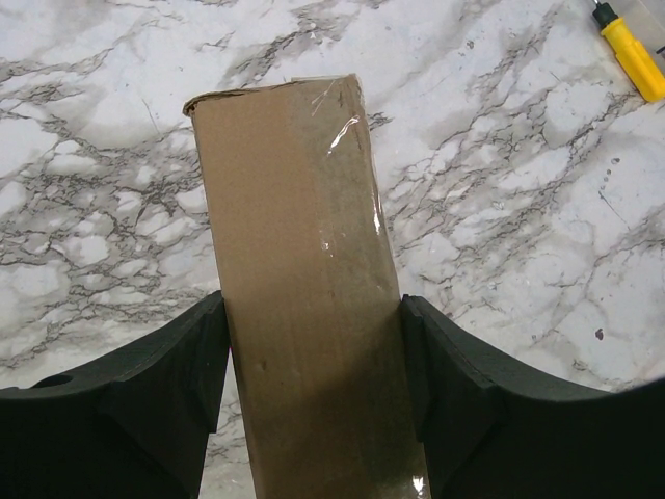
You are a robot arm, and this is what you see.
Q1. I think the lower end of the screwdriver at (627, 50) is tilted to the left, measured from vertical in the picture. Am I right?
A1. No

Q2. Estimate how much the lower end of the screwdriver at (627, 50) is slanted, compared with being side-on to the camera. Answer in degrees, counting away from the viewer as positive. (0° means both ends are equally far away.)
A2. -1

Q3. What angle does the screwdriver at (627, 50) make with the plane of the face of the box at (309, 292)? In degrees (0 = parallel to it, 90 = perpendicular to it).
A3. 3°

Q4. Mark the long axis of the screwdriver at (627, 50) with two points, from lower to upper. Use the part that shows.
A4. (658, 100) and (595, 0)

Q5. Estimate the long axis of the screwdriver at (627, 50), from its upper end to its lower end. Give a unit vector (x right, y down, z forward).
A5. [0.54, 0.84, -0.01]

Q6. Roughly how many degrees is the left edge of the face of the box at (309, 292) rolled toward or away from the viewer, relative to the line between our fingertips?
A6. 5° toward

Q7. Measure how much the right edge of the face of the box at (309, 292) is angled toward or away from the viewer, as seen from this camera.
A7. 1° away

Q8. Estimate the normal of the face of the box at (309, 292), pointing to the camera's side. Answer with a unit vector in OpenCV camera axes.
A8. [0.08, -0.13, -0.99]

